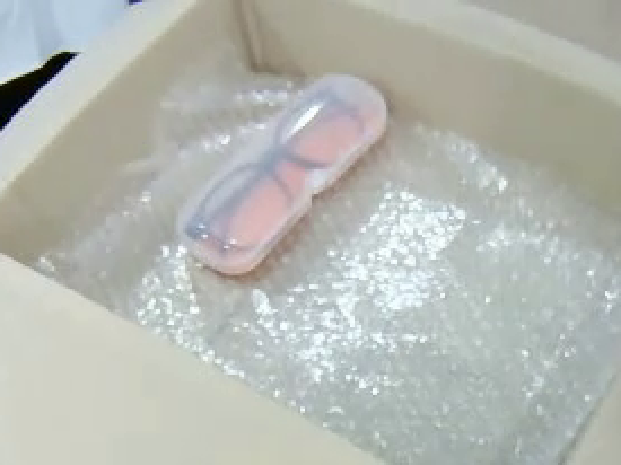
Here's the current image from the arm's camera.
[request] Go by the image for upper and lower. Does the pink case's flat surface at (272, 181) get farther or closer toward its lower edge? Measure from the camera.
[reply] Closer.
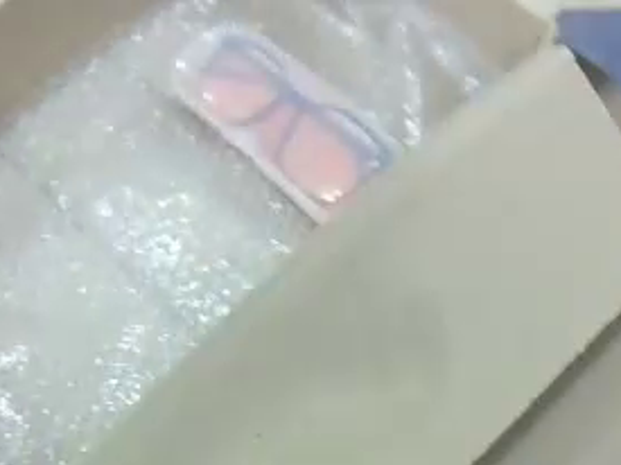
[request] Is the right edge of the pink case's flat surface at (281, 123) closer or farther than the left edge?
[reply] Closer.
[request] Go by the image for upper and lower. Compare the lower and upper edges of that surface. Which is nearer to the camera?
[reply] Lower.
